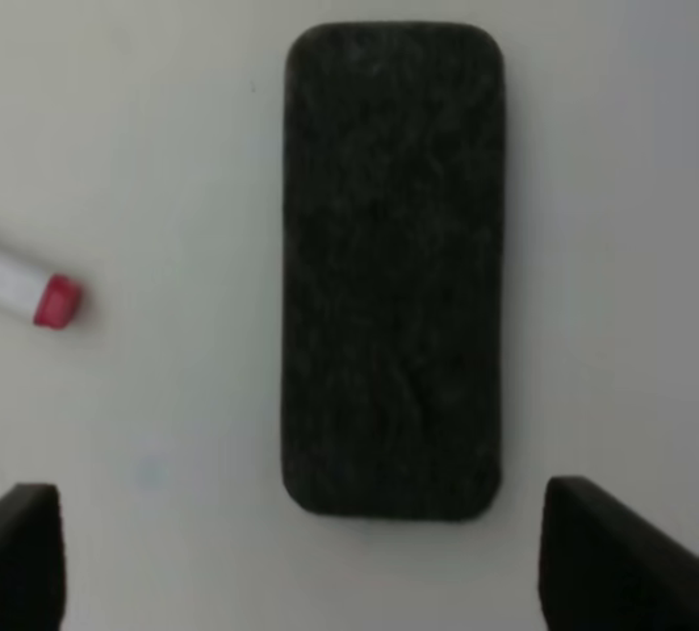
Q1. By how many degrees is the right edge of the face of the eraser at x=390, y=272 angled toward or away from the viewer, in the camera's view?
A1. away from the viewer by 7°

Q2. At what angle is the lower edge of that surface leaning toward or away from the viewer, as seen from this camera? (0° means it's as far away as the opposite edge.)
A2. 0°

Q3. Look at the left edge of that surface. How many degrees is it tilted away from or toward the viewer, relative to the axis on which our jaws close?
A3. away from the viewer by 1°

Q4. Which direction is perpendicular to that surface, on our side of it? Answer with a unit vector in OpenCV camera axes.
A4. [0.07, 0.05, -1.00]

